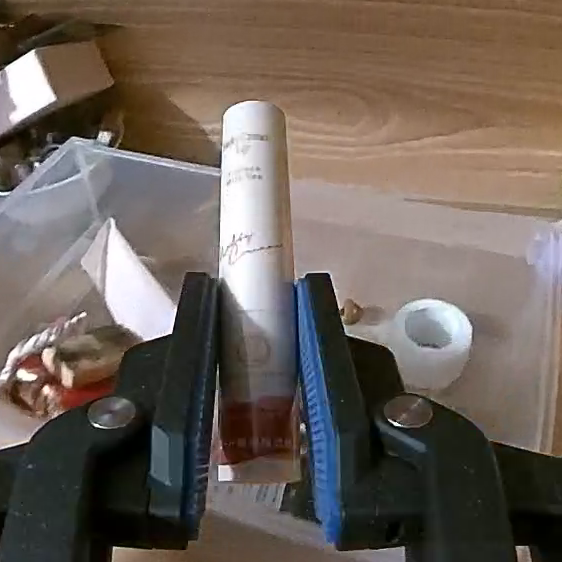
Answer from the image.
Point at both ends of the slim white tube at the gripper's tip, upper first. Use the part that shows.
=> (258,101) and (256,482)
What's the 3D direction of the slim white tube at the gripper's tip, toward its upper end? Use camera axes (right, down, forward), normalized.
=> x=-0.01, y=-0.93, z=0.36
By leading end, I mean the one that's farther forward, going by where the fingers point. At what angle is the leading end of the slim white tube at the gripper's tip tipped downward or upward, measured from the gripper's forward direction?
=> Upward by 41 degrees.
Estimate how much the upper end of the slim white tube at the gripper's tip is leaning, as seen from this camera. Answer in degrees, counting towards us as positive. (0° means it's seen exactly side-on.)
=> -22
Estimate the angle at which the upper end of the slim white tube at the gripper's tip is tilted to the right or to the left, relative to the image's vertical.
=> 0 degrees.
